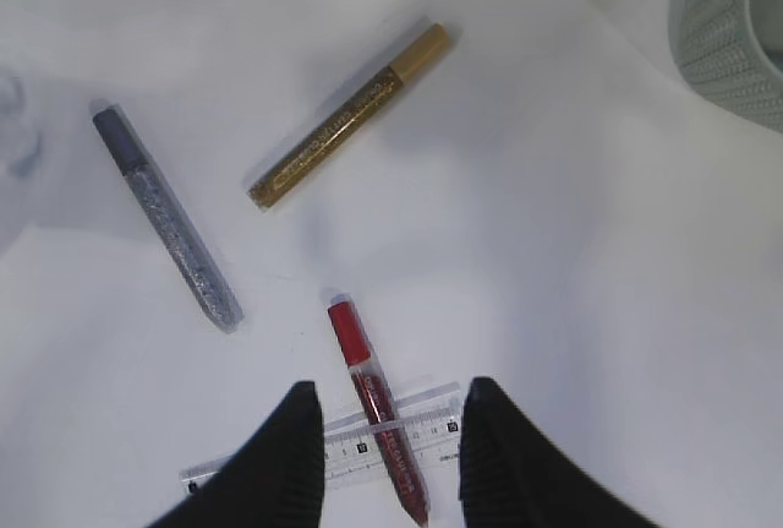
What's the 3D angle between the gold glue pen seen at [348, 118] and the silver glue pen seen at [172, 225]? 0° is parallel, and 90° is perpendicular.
79°

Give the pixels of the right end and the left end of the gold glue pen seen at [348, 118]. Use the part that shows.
[445, 29] and [256, 203]

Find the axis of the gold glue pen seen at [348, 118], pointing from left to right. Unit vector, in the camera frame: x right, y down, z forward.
[0.75, -0.66, -0.09]

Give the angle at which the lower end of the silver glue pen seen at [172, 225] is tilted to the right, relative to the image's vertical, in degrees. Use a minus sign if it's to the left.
32

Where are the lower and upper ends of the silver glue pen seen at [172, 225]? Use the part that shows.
[236, 328] and [100, 111]

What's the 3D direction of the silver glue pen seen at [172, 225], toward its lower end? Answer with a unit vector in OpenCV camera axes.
[0.50, 0.86, 0.08]

